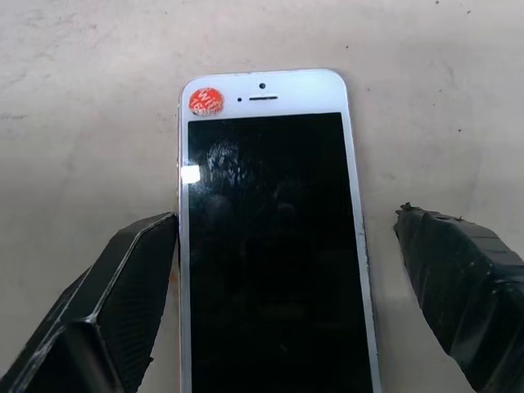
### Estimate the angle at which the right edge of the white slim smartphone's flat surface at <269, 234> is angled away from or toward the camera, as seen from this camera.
1° away from the camera.

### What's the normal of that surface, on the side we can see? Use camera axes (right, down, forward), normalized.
[0.00, -0.22, -0.98]

